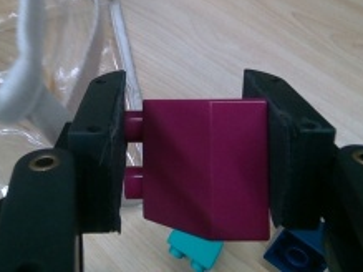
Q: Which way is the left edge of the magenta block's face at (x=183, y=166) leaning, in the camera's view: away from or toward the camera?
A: away from the camera
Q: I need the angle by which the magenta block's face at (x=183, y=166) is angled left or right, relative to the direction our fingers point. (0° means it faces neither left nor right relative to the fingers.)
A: left by 27 deg
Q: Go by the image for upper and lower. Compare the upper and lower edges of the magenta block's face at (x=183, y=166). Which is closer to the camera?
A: the upper edge
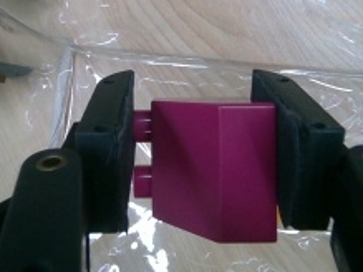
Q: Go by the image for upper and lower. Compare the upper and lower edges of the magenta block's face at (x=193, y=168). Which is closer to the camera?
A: the upper edge
